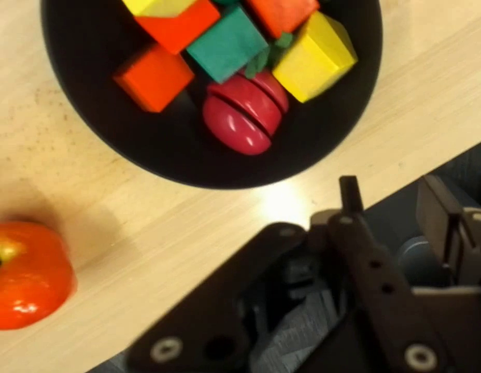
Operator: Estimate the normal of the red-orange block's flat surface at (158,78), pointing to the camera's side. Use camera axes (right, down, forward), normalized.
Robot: (0.63, 0.19, -0.76)
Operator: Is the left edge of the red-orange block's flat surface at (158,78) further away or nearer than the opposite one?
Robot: nearer
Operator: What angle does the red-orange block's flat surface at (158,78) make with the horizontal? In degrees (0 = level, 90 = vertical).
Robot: 40 degrees
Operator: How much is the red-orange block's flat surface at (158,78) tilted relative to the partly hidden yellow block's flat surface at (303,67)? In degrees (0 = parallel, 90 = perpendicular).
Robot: 80 degrees
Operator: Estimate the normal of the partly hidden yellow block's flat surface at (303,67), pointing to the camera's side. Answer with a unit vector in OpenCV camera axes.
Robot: (-0.54, 0.69, -0.49)
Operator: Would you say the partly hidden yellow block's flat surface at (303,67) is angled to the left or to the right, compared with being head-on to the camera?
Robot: to the left
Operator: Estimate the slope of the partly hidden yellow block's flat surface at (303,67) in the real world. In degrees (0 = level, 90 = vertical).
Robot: 41 degrees
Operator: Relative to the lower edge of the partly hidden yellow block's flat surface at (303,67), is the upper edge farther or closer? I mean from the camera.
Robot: closer
